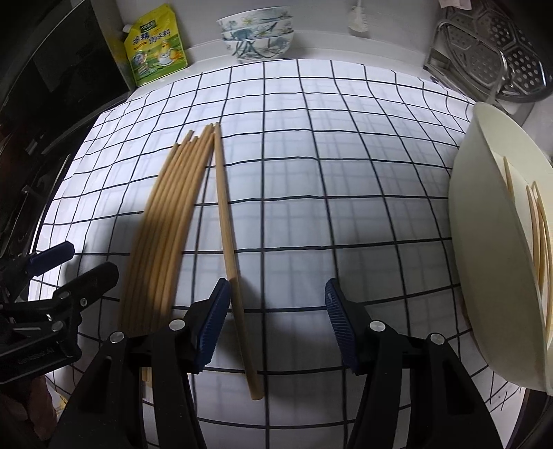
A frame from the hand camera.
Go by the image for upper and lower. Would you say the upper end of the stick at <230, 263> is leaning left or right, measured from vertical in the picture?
Left
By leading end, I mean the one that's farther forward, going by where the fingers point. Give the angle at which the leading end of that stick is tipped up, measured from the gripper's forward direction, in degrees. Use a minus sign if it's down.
51
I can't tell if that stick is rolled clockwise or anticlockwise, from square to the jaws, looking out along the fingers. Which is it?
Anticlockwise
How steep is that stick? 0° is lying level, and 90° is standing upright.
0°
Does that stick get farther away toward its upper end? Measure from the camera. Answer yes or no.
Yes
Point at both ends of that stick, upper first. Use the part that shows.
<218, 123> and <258, 399>
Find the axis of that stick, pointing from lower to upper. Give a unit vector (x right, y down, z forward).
[-0.21, -0.87, 0.44]
